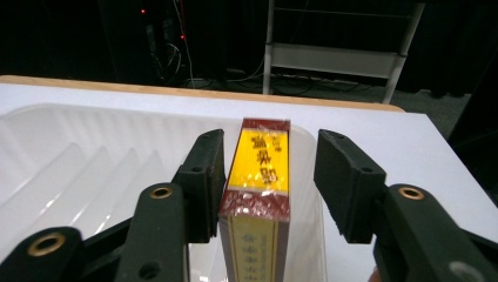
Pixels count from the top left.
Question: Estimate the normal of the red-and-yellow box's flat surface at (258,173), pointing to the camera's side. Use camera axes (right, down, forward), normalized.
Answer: x=-0.04, y=-0.75, z=-0.65

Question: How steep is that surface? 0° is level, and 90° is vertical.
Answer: 4°.

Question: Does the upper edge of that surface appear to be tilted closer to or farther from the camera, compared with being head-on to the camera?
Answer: Farther.

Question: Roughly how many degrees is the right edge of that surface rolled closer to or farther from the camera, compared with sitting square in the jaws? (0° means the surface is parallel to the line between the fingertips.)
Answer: Closer by 3°.

